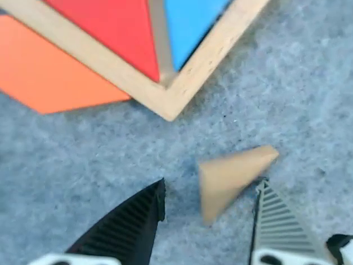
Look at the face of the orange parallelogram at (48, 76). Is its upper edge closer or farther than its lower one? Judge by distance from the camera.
closer

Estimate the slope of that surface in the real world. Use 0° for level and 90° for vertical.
0 degrees

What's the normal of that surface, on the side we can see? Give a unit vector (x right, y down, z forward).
(0.02, 0.42, -0.91)

